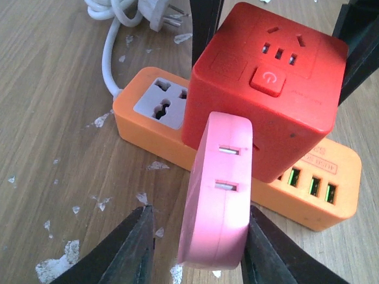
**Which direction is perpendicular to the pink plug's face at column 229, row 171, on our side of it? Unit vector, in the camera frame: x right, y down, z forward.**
x=0.05, y=-0.43, z=-0.90

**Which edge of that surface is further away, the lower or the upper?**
the upper edge

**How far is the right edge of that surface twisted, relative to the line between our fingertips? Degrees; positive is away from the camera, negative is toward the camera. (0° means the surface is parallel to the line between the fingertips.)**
5

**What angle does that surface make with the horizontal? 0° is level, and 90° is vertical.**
3 degrees

